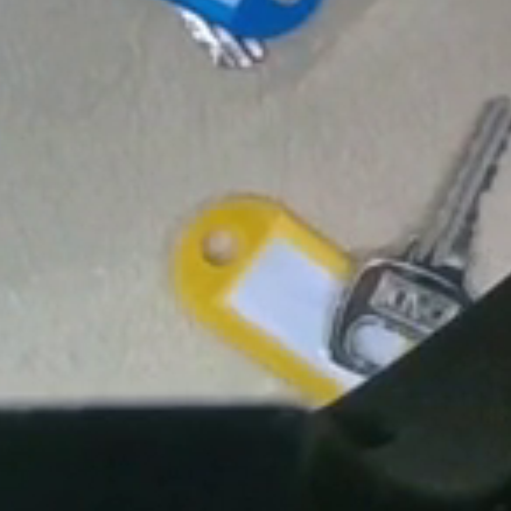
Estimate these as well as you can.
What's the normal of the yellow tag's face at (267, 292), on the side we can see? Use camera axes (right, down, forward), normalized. (0.09, 0.04, -0.99)
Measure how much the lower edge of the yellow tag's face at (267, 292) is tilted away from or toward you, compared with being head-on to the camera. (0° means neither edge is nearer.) 4 degrees away from me
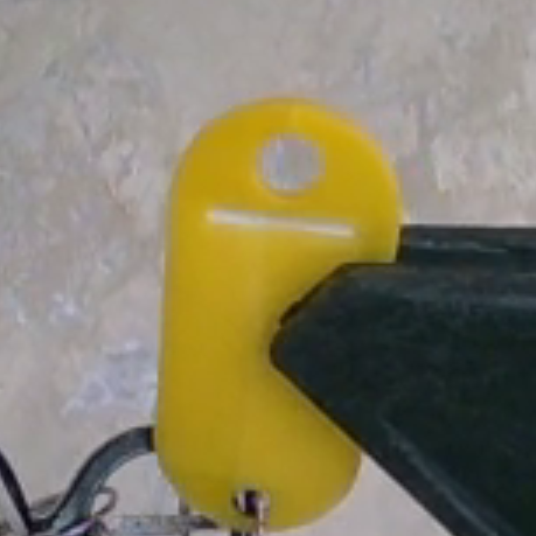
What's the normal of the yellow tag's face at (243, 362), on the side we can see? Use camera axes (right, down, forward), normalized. (-0.09, 0.42, -0.90)
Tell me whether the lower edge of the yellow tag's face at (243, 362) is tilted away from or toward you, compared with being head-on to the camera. away from me
